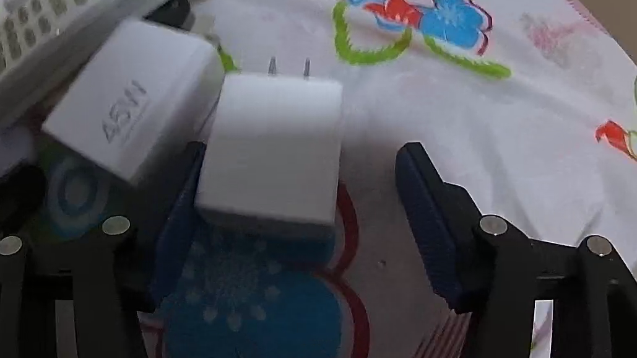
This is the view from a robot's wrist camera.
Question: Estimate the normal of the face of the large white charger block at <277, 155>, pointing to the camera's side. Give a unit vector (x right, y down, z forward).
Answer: [0.01, -0.33, -0.94]

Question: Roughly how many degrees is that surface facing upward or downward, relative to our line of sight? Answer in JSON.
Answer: {"direction": "up", "degrees": 23}

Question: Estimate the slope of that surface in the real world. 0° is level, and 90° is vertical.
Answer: 2 degrees.

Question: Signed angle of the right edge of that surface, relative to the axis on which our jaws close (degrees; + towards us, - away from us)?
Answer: 2

